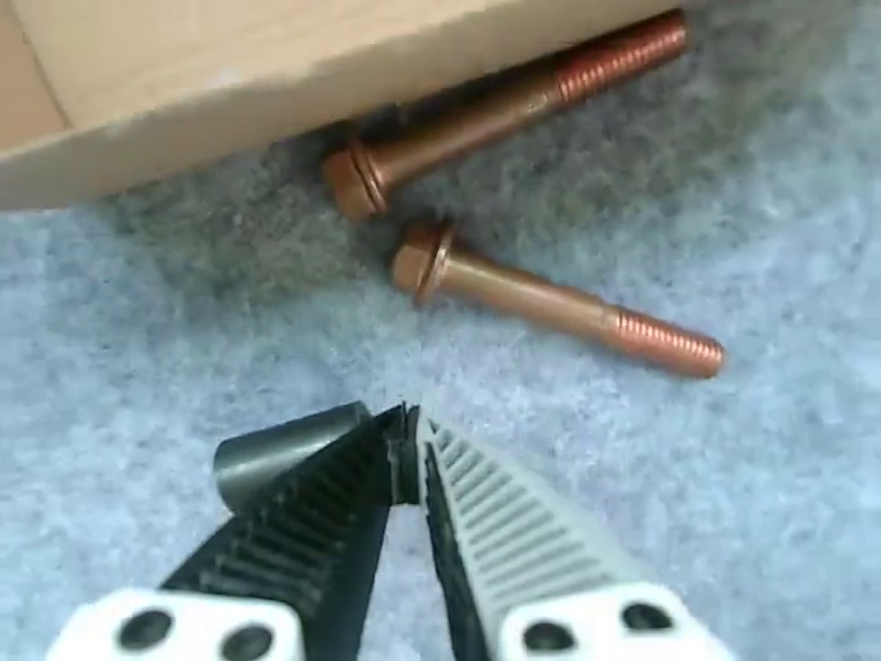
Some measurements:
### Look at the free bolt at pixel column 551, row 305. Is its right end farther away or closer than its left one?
farther away

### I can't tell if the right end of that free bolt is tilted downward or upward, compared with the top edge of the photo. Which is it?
downward

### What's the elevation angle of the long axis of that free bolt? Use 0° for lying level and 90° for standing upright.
6°

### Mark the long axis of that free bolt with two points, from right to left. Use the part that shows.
column 722, row 365 and column 396, row 250

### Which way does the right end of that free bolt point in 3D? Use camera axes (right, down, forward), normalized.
(0.94, 0.32, 0.16)

